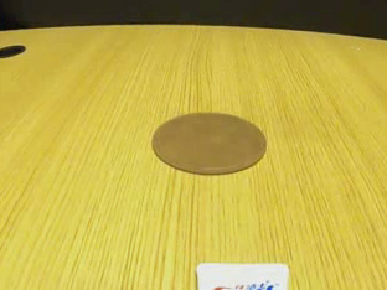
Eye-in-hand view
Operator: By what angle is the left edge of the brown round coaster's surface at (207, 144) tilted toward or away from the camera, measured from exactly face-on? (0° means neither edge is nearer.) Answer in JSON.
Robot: {"direction": "toward", "degrees": 5}
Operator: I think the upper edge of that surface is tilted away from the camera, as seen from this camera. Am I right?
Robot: Yes
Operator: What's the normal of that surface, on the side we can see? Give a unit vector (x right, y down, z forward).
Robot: [0.03, -0.82, -0.58]
